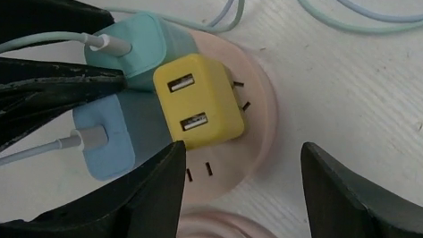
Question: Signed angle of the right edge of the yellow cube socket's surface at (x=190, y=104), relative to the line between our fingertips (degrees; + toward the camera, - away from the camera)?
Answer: 11

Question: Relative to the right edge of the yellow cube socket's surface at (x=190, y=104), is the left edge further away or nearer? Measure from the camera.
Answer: Further away

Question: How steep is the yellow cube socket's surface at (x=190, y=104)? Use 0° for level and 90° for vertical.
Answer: 4 deg

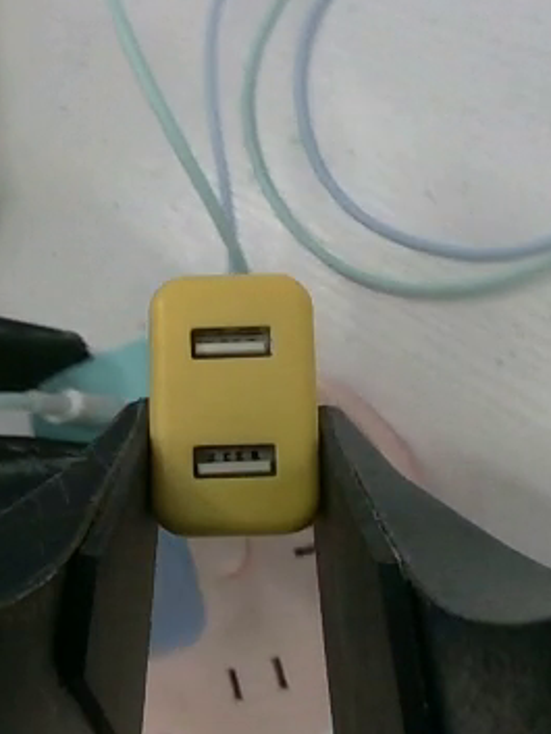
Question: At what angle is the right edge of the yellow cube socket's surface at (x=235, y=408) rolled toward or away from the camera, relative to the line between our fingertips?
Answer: 1 deg toward the camera

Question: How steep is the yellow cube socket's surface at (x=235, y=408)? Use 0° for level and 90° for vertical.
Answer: 20 deg

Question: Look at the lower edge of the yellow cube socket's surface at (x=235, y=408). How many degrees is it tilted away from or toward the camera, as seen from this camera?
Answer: 3 deg toward the camera

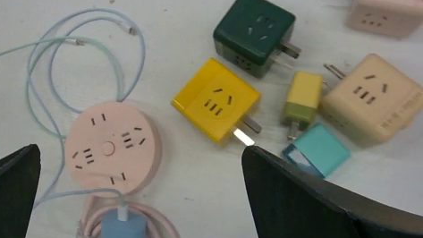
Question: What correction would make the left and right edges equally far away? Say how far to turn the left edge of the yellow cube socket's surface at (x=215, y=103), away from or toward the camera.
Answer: Turn it 5 deg toward the camera

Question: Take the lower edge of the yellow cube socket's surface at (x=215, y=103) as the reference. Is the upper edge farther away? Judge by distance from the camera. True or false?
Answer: True

